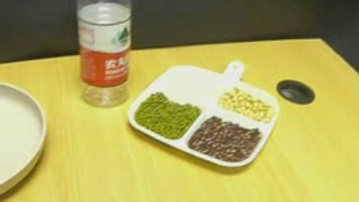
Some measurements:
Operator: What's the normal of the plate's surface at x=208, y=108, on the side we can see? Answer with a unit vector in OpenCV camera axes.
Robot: (0.05, -0.77, -0.63)
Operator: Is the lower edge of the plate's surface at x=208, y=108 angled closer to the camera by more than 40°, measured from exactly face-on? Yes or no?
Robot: yes
